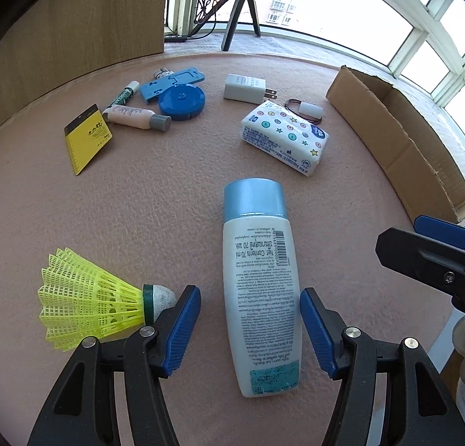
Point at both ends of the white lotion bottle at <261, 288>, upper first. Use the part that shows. <252, 178> and <269, 396>
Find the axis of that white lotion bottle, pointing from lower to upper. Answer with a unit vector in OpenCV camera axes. [-0.04, -0.93, 0.36]
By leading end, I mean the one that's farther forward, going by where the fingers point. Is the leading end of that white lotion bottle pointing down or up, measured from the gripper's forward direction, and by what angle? Up by 57°.
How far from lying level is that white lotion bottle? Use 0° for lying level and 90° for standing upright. 3°.
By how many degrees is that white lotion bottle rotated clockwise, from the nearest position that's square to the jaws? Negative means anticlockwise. -5
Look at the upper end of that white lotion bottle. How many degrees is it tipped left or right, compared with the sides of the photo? Left by 4°.
